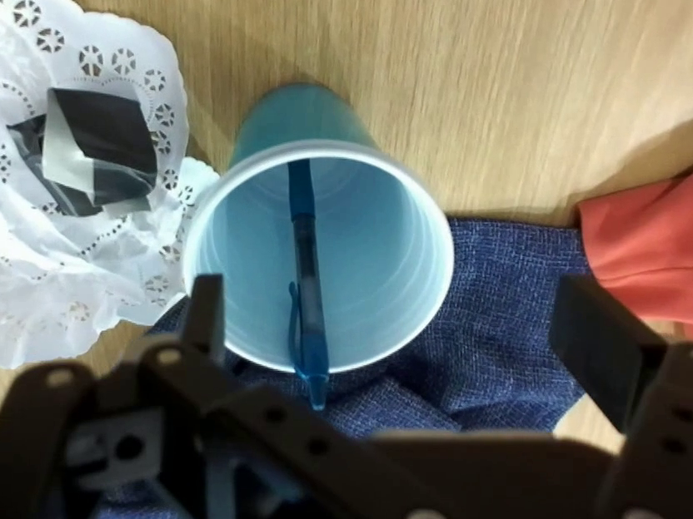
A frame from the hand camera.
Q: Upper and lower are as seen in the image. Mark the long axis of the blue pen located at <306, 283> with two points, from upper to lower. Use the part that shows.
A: <301, 160> and <311, 411>
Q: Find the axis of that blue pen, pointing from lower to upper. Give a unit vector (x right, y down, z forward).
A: [-0.07, -0.82, 0.57]
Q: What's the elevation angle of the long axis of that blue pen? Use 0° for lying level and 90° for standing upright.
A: 66°
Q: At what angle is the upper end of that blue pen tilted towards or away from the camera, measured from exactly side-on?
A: 34° away
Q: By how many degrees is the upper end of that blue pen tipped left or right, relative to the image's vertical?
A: 2° left
